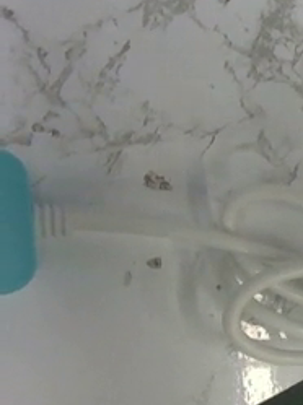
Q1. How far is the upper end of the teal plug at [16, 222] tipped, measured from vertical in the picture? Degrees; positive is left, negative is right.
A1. 2

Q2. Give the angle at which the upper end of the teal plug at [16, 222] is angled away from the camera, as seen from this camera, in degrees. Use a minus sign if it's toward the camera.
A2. 3

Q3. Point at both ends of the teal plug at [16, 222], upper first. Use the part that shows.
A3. [13, 151] and [19, 292]

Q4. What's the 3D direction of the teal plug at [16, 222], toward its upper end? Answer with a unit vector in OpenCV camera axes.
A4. [-0.02, -1.00, 0.08]

